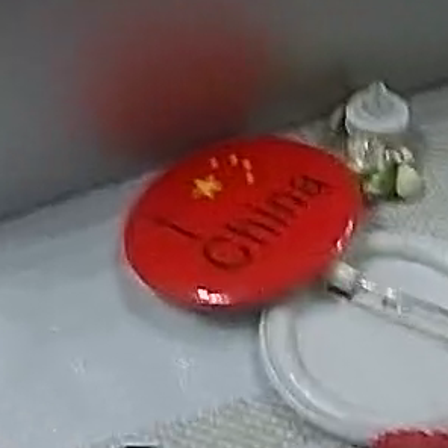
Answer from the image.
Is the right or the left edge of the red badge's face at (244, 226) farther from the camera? left
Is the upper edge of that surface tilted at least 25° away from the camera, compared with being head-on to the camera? yes
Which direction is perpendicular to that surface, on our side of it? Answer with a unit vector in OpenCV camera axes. [-0.20, -0.69, -0.69]
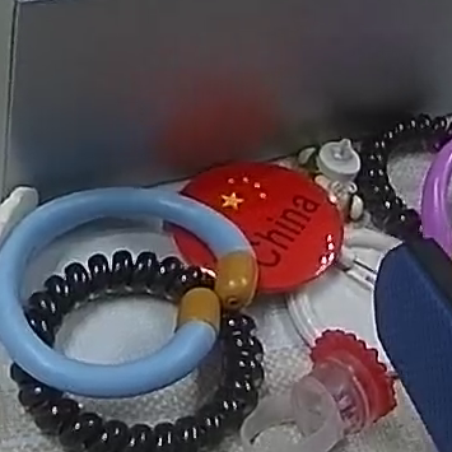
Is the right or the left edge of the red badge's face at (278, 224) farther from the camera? right
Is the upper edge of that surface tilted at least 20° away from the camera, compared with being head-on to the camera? yes
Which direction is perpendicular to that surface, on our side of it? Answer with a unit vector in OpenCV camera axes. [0.10, -0.66, -0.74]
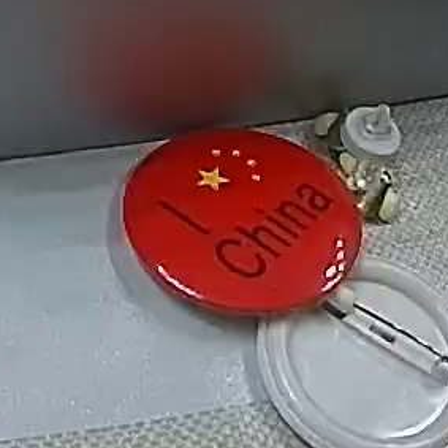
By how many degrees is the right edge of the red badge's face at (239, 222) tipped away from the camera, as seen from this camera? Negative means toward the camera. 13
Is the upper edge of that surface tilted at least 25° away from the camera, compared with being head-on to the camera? yes
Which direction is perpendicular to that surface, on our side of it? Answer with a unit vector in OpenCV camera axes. [0.17, -0.62, -0.77]
